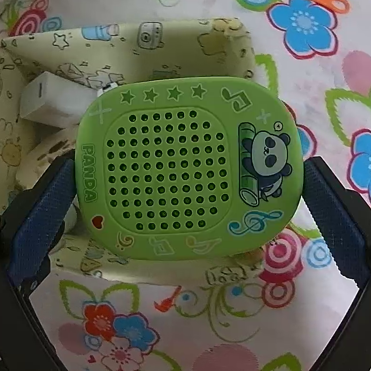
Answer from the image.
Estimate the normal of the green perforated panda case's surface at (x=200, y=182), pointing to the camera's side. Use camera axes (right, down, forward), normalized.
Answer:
[-0.03, 0.08, -1.00]
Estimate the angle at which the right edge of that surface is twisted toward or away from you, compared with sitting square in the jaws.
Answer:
1 degree toward
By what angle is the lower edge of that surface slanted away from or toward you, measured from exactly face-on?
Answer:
4 degrees away
